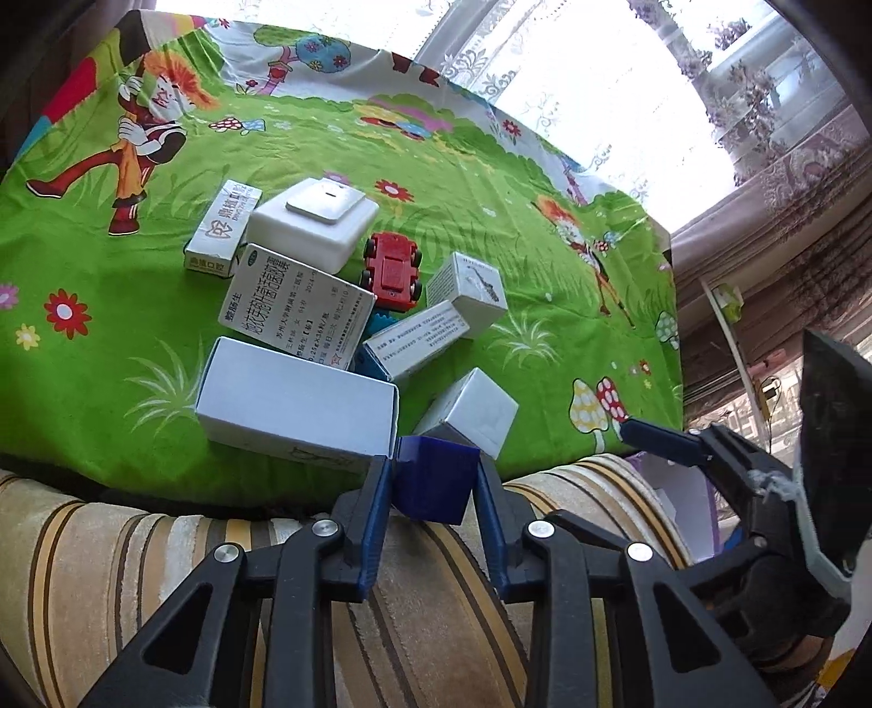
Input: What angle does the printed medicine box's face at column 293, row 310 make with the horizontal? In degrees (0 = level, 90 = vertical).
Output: 40 degrees
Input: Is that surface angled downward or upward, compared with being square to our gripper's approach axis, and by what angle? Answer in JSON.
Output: {"direction": "up", "degrees": 2}
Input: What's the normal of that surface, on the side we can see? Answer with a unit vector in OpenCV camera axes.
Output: x=0.28, y=0.16, z=-0.95
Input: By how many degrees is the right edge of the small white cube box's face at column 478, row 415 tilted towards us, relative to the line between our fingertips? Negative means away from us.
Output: -27
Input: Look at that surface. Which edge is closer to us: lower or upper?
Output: the lower edge
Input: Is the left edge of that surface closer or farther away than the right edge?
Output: closer
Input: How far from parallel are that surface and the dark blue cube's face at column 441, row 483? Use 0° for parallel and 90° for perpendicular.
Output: 29 degrees
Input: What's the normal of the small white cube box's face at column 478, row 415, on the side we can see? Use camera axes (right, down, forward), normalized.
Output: x=0.48, y=-0.45, z=-0.75
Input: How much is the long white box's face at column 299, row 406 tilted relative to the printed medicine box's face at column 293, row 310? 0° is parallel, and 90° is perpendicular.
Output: 37 degrees
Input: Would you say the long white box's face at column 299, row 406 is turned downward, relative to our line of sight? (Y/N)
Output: N
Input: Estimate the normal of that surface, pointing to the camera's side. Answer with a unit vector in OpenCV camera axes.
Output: x=0.48, y=-0.42, z=-0.77
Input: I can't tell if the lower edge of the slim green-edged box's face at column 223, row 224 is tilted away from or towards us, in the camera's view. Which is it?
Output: towards
